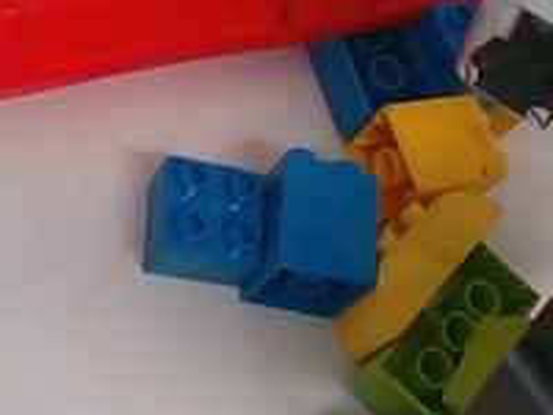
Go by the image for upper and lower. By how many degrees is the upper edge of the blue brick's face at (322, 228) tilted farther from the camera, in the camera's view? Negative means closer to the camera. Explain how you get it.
Normal (right, down, forward): (0.38, -0.38, -0.84)
Result: 24
